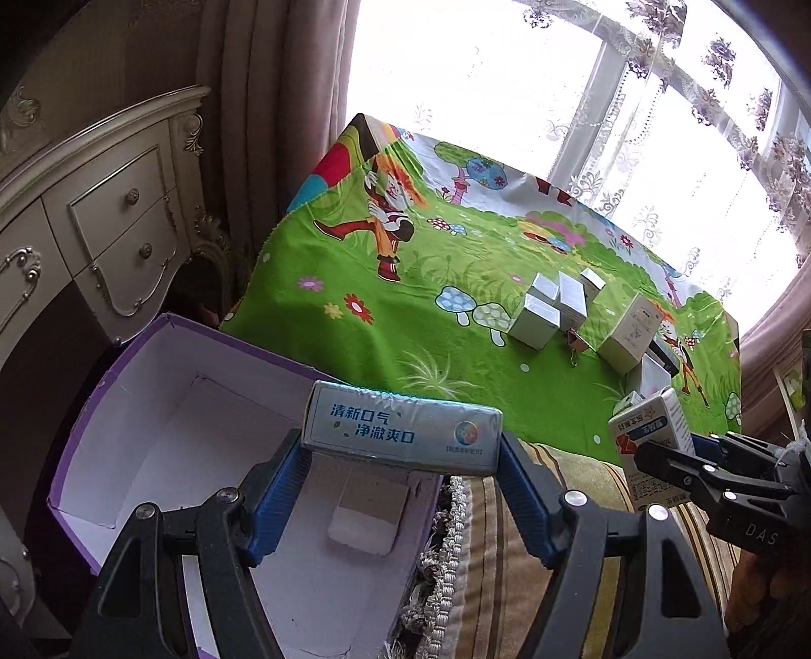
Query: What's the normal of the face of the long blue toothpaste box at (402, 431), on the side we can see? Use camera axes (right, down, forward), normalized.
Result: (0.10, -0.37, -0.92)
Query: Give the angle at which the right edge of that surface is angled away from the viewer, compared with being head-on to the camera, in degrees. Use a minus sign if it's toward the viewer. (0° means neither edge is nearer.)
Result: 5
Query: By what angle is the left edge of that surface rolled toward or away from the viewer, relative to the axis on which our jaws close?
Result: 4° toward
